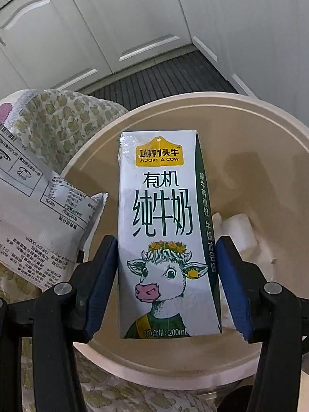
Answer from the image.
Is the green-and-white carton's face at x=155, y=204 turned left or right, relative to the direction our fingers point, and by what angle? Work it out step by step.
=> Normal (right, down, forward): x=-0.03, y=-0.42, z=-0.91
Fingers: x=0.03, y=-0.35, z=0.94
Result: 0°
